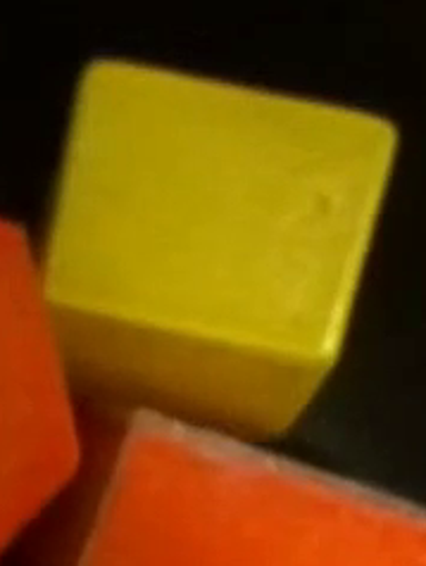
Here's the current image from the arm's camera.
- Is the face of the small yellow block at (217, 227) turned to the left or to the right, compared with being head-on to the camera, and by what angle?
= 7° to the right.
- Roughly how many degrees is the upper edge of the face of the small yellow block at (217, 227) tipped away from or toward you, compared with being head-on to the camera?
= 5° away from me.
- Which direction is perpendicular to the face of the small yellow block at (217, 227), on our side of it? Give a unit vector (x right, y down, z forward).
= [0.12, -0.05, -0.99]
